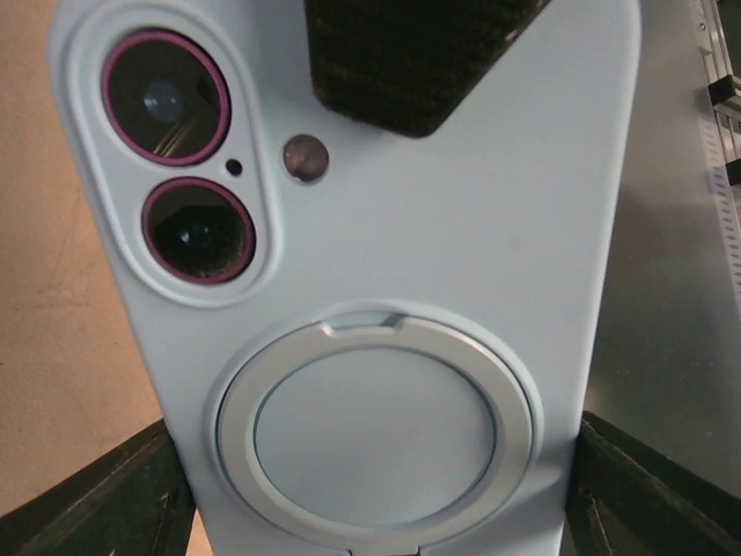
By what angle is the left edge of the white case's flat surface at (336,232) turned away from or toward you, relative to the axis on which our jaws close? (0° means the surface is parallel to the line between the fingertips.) 1° toward.
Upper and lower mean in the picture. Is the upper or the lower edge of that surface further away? Lower.
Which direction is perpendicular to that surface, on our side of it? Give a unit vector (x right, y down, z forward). [0.01, 0.41, -0.91]
